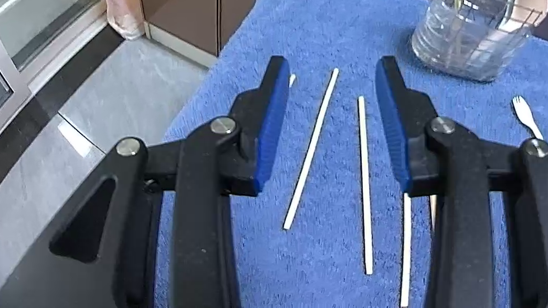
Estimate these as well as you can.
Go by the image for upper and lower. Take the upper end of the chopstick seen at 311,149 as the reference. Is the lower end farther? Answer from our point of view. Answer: no
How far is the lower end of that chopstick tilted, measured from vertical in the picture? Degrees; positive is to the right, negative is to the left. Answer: -17
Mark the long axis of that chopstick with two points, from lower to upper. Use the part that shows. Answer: 285,230 and 335,67
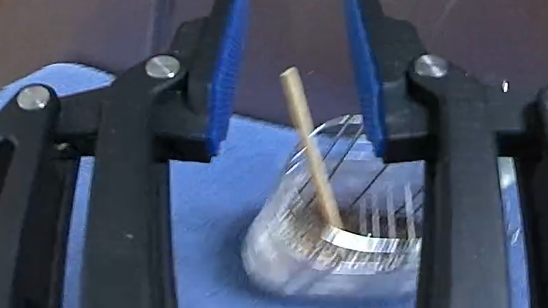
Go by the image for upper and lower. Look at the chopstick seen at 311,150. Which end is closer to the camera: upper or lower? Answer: upper
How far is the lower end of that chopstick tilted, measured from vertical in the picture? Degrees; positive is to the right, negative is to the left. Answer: 17
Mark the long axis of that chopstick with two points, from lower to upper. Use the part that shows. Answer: 336,230 and 287,67
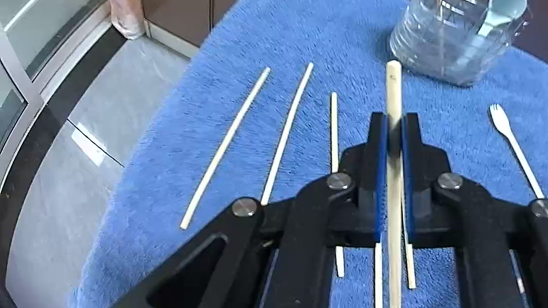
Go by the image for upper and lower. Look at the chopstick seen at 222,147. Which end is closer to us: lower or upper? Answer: lower
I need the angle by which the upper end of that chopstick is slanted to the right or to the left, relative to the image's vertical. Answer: 28 degrees right
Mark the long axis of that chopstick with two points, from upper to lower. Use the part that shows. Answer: 269,67 and 182,229
